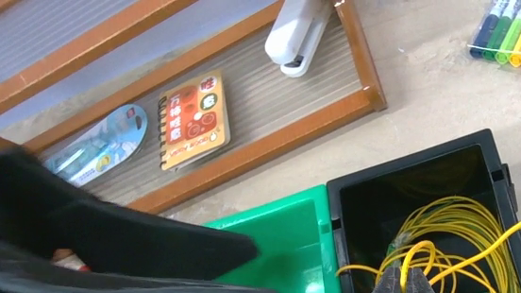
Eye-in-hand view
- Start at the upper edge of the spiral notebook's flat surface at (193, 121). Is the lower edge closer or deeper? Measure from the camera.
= closer
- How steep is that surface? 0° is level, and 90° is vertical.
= 3°
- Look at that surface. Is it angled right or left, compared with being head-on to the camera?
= left
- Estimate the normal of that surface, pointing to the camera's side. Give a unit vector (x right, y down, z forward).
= (-0.56, -0.49, -0.67)
